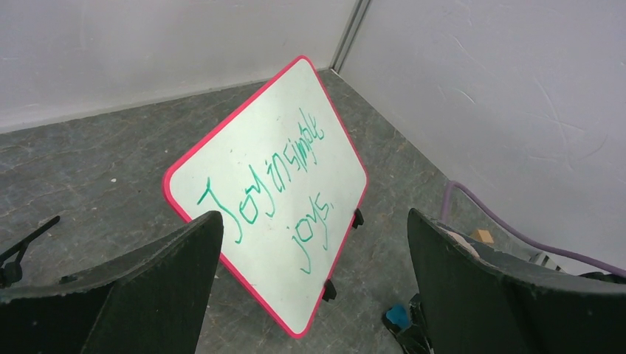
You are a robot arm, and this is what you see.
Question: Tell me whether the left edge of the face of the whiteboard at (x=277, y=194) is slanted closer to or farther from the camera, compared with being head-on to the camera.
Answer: closer to the camera

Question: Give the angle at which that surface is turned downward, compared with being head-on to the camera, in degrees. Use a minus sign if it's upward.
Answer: -10

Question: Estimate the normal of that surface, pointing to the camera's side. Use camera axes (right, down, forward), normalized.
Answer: [0.80, -0.16, -0.58]

